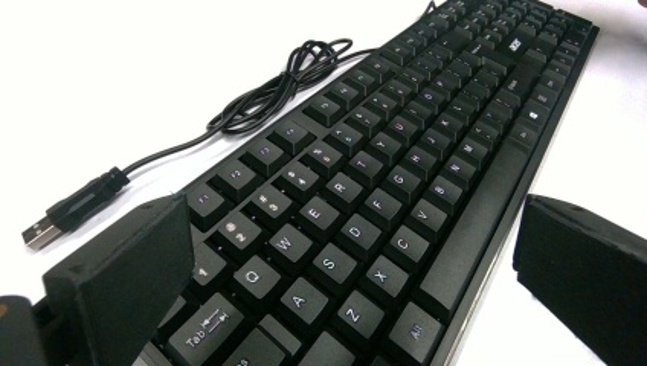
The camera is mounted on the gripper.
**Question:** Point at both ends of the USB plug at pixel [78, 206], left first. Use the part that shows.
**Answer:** [26, 244] and [122, 173]

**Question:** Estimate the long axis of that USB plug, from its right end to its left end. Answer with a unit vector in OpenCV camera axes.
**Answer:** [-0.60, 0.66, -0.45]

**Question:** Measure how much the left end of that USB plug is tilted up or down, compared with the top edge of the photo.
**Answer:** 37 deg down

